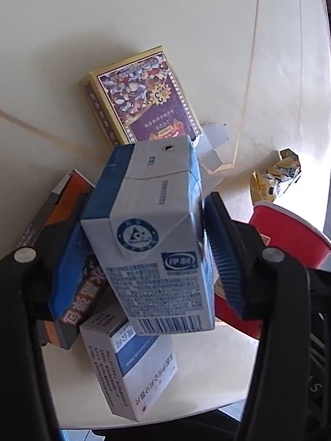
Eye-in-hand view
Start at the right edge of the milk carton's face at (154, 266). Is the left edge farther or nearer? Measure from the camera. farther
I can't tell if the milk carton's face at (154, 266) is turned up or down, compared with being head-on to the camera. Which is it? down
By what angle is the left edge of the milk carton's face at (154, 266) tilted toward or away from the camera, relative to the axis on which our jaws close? 7° away from the camera
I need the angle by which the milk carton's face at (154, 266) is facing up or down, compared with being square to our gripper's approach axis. 5° down
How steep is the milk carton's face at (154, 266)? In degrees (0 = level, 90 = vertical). 48°
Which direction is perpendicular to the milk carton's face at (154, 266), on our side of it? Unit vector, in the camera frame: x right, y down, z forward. [-0.07, 0.61, -0.79]
